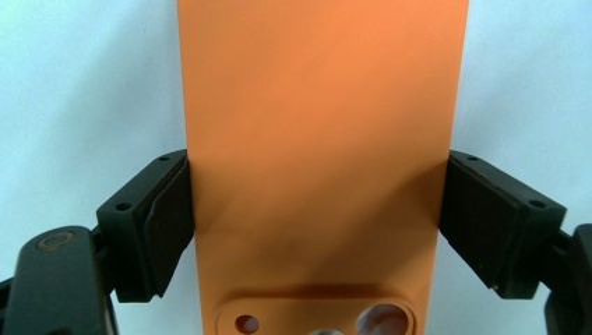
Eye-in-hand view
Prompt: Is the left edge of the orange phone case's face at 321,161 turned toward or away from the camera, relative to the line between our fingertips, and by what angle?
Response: toward the camera by 1°

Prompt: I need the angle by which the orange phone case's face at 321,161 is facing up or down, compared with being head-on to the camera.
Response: down by 13°

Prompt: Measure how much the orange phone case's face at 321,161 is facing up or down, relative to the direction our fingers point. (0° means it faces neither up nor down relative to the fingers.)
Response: up by 4°

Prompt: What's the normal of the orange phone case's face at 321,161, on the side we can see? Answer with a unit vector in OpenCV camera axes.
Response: x=0.01, y=0.24, z=-0.97

